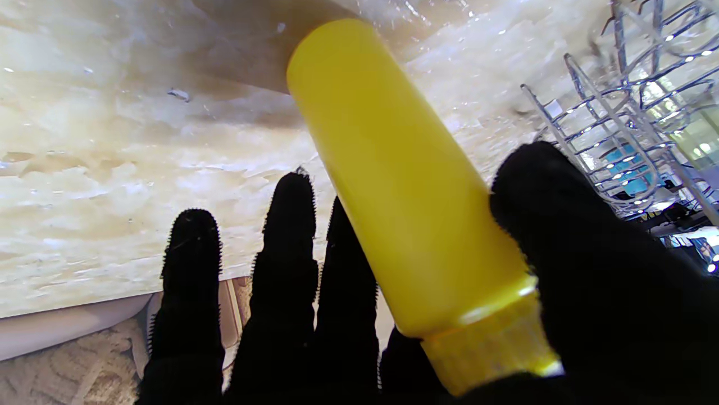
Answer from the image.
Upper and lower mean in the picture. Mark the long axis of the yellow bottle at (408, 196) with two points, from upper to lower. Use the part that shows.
(317, 28) and (508, 381)
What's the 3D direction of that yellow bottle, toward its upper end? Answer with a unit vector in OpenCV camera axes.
[-0.40, -0.85, 0.35]
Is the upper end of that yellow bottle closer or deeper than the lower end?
Deeper
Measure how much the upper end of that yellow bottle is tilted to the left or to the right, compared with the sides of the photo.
28° to the left
